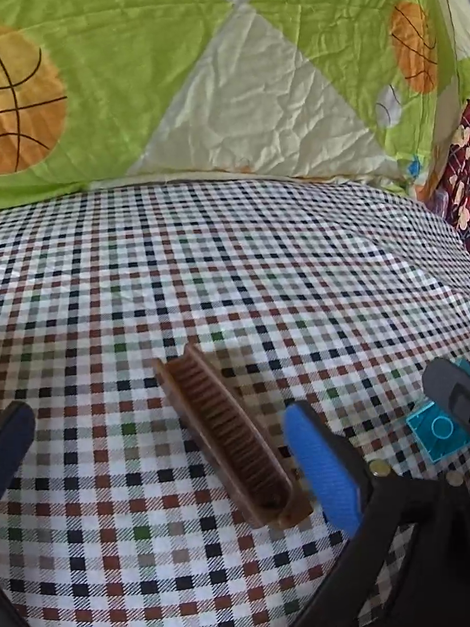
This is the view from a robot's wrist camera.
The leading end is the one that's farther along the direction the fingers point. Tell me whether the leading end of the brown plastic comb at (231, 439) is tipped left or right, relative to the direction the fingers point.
Left.
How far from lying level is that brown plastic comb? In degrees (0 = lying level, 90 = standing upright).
0 degrees.
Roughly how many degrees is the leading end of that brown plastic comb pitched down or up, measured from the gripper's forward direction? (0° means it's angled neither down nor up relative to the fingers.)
Up by 31 degrees.
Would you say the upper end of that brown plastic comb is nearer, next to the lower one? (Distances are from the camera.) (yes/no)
No.
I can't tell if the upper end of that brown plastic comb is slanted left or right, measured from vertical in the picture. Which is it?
Left.
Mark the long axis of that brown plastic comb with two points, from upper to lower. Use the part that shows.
(171, 347) and (290, 528)
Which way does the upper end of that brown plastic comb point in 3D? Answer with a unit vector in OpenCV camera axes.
(-0.58, -0.65, 0.49)
